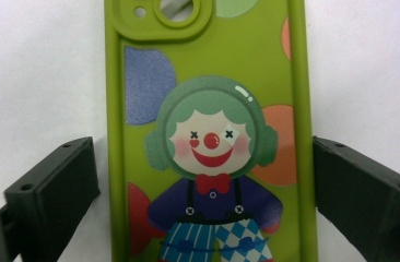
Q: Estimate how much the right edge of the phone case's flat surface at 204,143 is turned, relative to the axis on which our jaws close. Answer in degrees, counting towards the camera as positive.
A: 2
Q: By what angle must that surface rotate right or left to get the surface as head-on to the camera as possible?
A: turn it left by 4 degrees
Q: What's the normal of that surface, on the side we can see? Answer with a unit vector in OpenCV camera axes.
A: [0.06, -0.04, -1.00]
